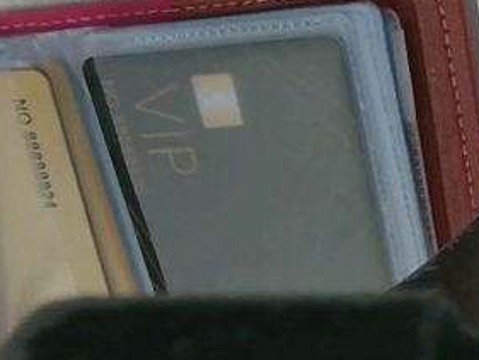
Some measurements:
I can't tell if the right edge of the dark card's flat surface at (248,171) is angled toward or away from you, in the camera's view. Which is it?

toward me

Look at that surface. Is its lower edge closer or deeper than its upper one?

deeper

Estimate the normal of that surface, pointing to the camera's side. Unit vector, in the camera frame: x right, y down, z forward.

[-0.37, 0.46, -0.80]

